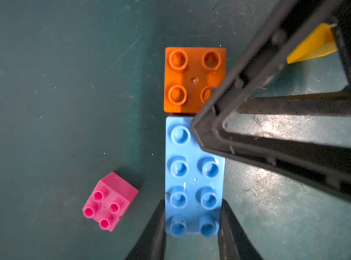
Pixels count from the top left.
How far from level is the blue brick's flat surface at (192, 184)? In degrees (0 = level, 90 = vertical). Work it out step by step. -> Normal (right, down, forward): (-0.10, 0.08, -0.99)
Up: (-0.16, 0.10, -0.98)
Result: 4 deg.
